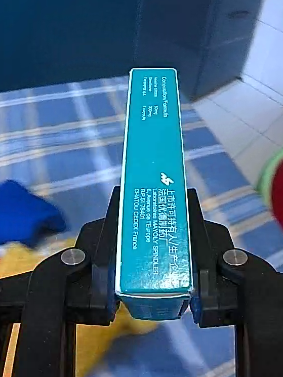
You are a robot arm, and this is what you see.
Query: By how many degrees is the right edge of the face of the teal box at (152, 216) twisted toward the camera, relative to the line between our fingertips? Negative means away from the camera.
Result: 2
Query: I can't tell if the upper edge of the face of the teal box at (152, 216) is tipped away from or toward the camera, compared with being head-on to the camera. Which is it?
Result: away
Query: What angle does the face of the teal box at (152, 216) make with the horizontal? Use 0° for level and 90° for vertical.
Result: 12°
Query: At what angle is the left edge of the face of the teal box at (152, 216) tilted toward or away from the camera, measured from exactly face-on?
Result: 2° away
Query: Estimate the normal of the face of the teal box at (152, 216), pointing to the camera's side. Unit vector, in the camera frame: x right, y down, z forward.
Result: (-0.06, -0.49, -0.87)
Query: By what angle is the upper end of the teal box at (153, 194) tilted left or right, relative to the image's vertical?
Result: 1° right
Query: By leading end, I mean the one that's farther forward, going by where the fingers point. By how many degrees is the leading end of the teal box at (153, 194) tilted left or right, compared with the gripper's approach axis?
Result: 1° right
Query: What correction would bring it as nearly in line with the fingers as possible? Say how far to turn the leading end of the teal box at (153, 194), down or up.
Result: turn it 31° down
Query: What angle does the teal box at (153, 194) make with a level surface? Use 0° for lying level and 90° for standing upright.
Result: 8°
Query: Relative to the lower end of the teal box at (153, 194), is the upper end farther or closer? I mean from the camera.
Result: farther
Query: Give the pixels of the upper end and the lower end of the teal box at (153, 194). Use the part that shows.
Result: (155, 68) and (151, 320)
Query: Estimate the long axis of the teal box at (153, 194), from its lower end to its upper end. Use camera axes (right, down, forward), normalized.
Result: (0.03, -0.87, 0.50)
